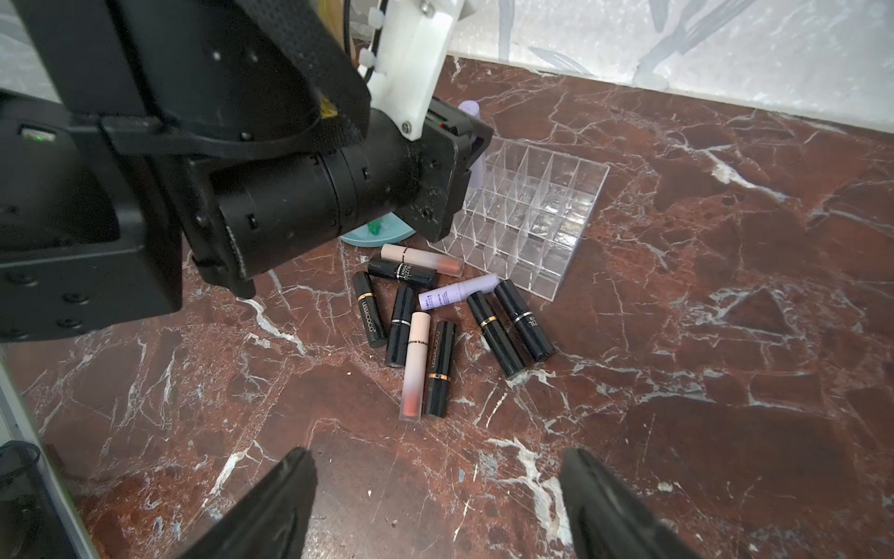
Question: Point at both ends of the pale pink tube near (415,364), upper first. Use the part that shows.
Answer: (421,312) and (409,420)

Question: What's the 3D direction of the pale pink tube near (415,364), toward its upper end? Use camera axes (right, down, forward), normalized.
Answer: (0.08, -0.91, 0.41)

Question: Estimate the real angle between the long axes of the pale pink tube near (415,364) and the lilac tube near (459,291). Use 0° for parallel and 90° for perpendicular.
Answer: 71°

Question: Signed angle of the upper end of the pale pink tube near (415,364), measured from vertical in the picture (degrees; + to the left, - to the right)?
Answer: -6

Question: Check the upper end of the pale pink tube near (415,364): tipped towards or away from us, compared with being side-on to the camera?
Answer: away

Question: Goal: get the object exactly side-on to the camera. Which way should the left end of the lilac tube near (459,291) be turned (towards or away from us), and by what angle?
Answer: turn it 1° away from us

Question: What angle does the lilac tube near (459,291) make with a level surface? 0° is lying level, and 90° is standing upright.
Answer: 1°

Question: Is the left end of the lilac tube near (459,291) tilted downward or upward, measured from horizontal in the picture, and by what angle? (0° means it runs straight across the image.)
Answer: 17° down

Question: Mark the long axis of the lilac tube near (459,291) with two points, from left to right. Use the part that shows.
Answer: (419,304) and (499,279)

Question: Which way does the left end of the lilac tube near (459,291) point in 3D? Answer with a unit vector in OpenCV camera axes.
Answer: (-0.96, 0.28, 0.01)

